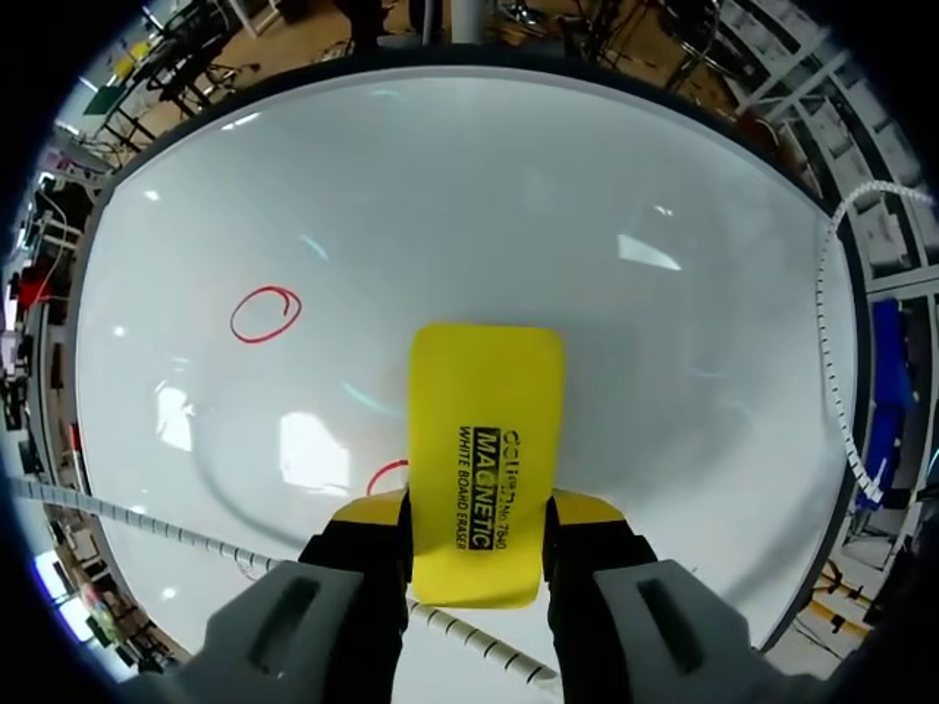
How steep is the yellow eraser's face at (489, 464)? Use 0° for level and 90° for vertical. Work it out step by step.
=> Normal (right, down, forward): (-0.03, -0.08, -1.00)
Up: (0.00, -0.05, -1.00)
Result: 2 deg
